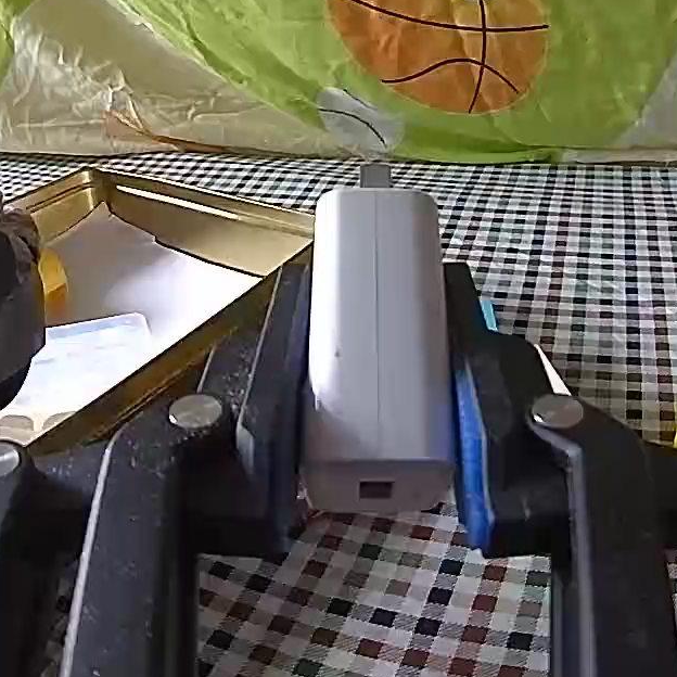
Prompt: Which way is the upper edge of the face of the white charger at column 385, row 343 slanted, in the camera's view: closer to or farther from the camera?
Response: farther

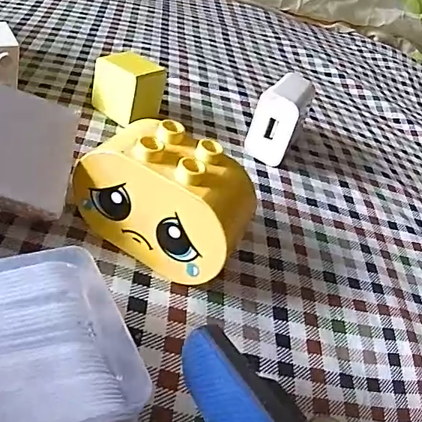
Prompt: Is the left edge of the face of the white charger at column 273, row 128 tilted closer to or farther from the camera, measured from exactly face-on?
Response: farther

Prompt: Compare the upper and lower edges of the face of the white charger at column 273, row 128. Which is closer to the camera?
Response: upper

